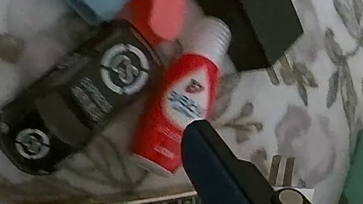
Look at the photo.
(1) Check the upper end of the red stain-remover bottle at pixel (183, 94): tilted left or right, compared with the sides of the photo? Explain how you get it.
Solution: Ends: upper (222, 21); lower (138, 165)
Result: right
